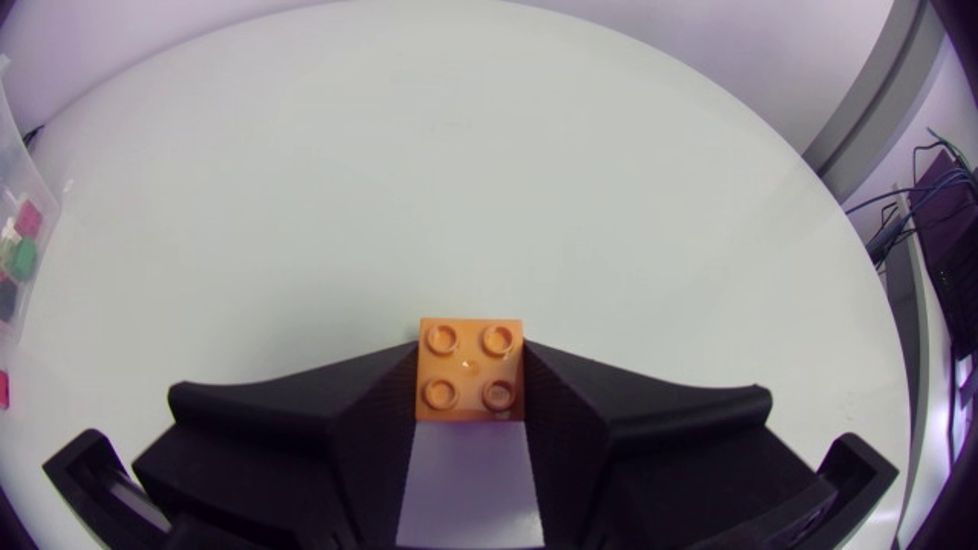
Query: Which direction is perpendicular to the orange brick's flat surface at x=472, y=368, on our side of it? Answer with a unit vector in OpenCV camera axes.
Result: (0.07, -0.31, -0.95)
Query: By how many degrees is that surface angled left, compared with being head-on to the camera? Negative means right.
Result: -2
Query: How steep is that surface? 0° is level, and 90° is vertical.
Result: 9 degrees
